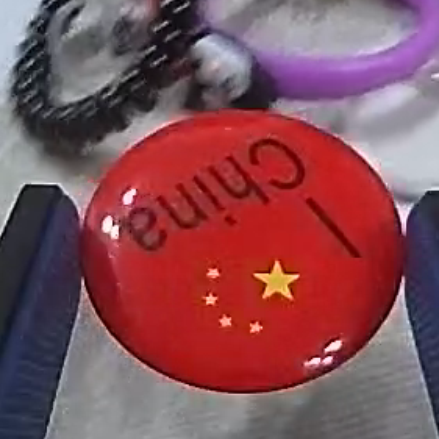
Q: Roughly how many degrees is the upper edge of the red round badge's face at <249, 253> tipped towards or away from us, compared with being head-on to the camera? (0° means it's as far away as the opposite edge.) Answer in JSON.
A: {"direction": "away", "degrees": 23}
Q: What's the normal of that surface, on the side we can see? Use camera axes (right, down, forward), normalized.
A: [-0.01, -0.42, -0.91]
